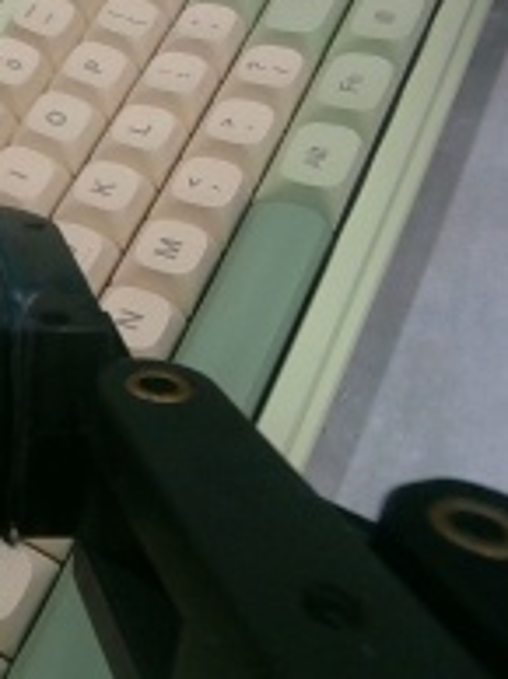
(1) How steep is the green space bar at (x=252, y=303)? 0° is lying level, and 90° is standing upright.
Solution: 1 degree
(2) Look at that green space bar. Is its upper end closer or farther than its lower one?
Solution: Farther
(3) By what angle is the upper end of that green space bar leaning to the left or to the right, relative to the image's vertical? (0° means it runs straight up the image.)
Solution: 24 degrees right
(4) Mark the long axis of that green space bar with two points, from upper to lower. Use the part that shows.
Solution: (x=297, y=204) and (x=209, y=399)
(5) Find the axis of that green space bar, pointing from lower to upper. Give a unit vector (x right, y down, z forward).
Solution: (0.33, -0.80, 0.50)
